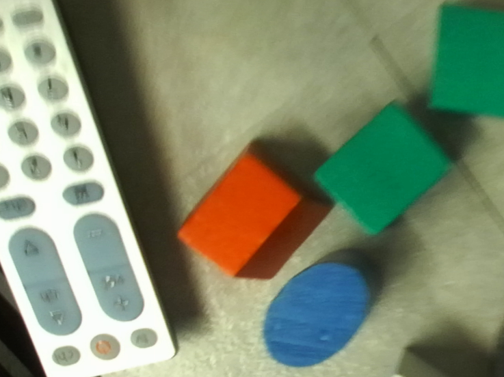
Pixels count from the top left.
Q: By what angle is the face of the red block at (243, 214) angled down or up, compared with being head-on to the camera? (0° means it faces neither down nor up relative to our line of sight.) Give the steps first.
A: Normal (right, down, forward): [-0.29, 0.06, -0.96]
Result: 5 deg down
